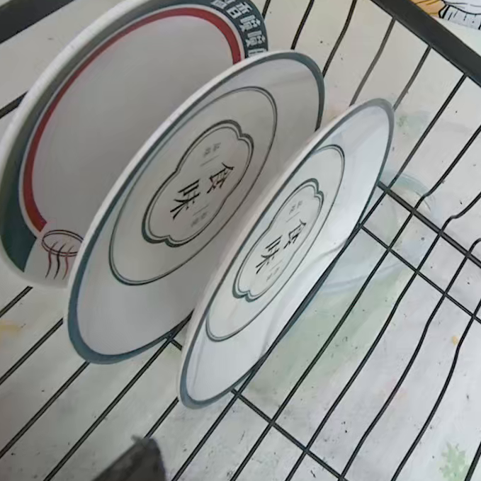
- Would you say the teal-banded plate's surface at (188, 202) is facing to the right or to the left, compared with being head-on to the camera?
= Right
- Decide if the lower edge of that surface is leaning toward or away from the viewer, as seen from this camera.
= Away
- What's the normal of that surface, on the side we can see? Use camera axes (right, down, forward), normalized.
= (0.76, 0.56, -0.33)
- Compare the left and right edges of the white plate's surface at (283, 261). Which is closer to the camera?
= Left
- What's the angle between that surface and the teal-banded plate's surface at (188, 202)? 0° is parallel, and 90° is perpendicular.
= 8°
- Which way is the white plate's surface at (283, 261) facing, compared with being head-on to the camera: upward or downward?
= Down
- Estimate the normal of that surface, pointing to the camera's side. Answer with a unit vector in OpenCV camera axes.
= (0.73, 0.51, -0.46)
